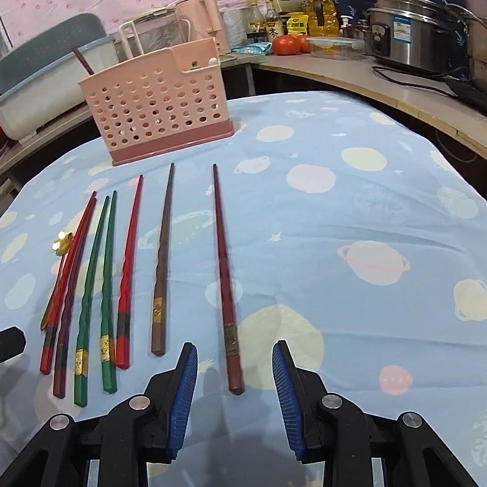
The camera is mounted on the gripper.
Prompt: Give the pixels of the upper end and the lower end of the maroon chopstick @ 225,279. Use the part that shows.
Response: 214,164 and 237,395

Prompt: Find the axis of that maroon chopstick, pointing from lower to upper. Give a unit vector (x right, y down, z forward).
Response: x=-0.12, y=-0.68, z=0.72

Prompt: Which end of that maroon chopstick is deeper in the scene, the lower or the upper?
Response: Upper

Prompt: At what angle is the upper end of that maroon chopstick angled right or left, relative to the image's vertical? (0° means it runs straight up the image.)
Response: Left by 6°

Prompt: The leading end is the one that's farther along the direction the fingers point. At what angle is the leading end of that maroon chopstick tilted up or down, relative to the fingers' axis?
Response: Up by 37°

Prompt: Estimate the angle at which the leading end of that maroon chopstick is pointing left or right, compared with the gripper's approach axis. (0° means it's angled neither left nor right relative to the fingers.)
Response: Left by 7°

